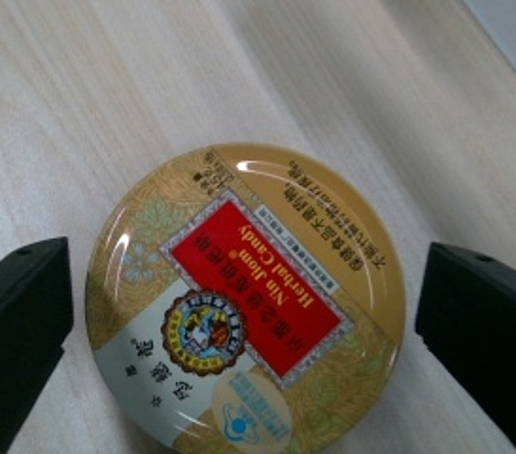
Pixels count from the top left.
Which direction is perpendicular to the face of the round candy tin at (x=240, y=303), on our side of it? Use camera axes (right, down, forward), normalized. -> x=0.11, y=-0.15, z=-0.98
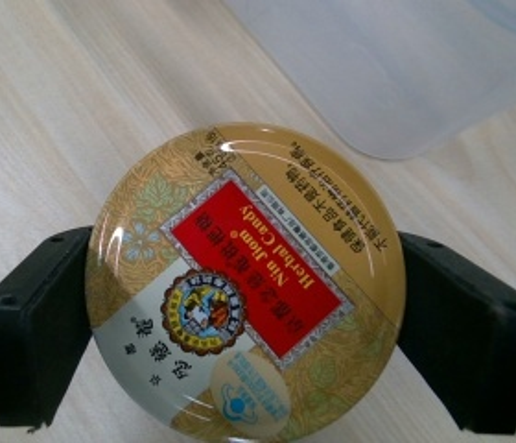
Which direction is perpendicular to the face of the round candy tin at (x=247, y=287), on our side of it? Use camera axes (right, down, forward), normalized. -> x=0.11, y=-0.04, z=-0.99
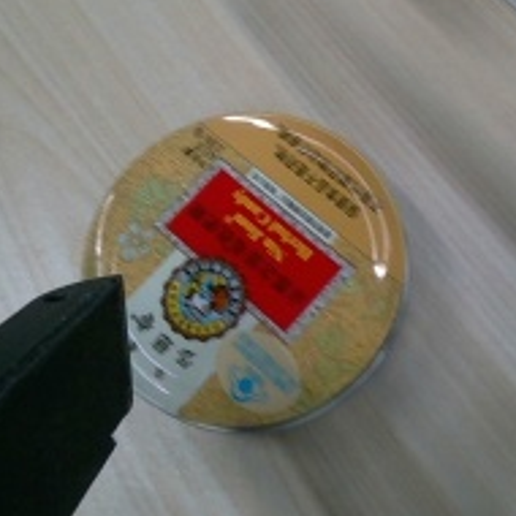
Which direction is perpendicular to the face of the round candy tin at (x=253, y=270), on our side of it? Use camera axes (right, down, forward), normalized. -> x=-0.18, y=-0.29, z=-0.94
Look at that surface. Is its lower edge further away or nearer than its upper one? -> Nearer.
